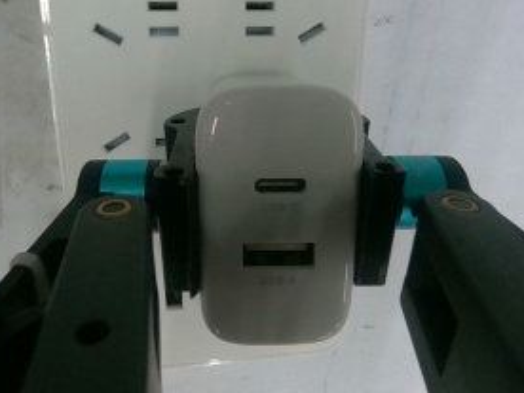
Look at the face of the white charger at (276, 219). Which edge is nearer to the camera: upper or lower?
Upper.
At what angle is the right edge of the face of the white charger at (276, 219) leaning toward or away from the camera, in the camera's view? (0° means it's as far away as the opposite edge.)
7 deg away.
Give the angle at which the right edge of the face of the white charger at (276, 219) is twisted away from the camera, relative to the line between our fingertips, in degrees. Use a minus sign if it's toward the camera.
0
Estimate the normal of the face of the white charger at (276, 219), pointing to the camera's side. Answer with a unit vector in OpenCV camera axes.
[0.09, 0.31, -0.95]
